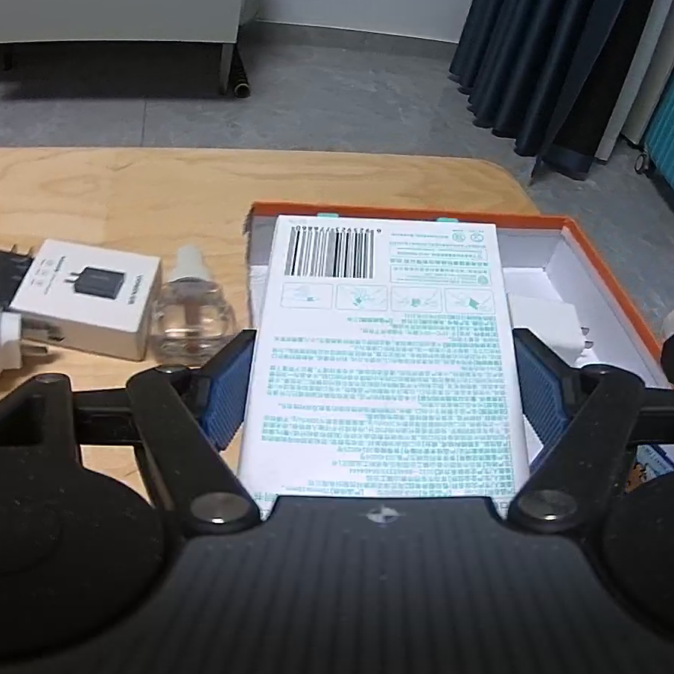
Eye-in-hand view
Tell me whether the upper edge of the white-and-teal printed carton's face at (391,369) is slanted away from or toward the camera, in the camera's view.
Away from the camera

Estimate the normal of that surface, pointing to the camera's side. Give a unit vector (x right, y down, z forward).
(-0.03, -0.54, -0.84)

